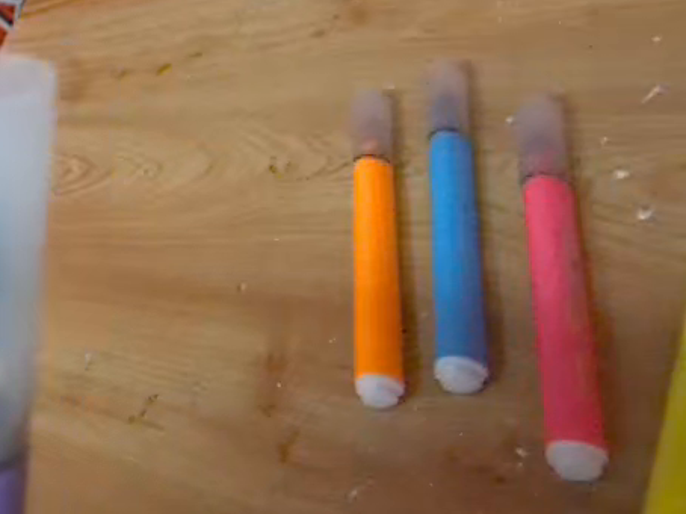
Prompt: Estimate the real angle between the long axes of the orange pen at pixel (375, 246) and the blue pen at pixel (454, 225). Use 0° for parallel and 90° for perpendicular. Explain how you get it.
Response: Ends: upper (371, 91); lower (379, 406)
Axis, lower to upper (right, down, forward): (0.02, -0.79, 0.61)
Other ends: upper (444, 61); lower (463, 394)
Other axis, lower to upper: (0.04, -0.81, 0.59)
Result: 2 deg.

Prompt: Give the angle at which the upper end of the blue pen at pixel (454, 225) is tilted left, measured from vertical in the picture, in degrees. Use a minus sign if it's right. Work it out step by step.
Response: Ends: upper (444, 61); lower (463, 394)
Result: 3

